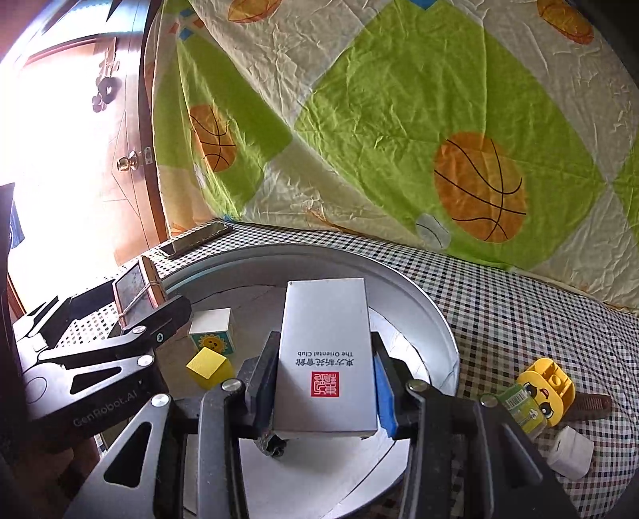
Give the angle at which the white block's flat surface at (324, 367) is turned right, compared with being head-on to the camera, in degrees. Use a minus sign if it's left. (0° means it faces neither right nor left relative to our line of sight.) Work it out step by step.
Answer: Normal (right, down, forward): [-0.05, -0.72, -0.69]
Result: -2
